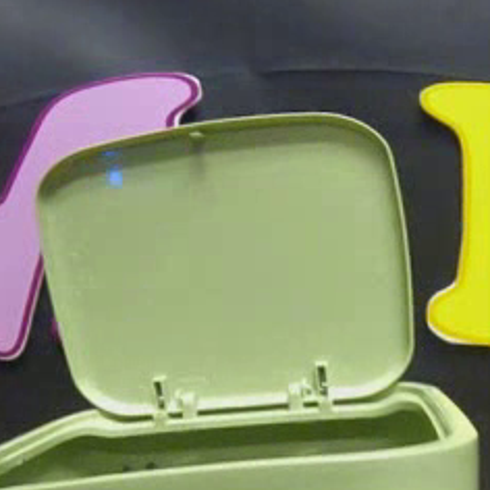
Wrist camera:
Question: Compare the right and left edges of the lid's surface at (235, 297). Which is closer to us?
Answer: Right

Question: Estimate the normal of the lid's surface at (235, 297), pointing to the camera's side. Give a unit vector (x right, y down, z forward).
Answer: (-0.13, -0.11, -0.99)

